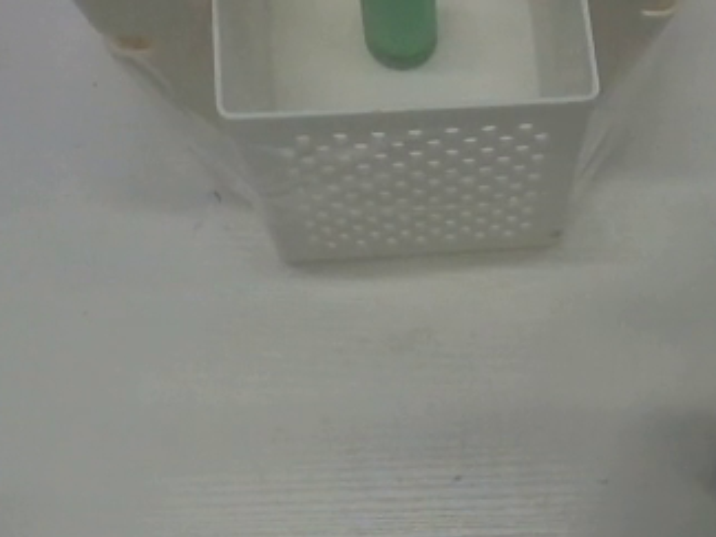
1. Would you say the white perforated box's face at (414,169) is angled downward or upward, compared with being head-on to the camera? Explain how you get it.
Normal (right, down, forward): (0.06, 0.90, -0.44)
Result: down
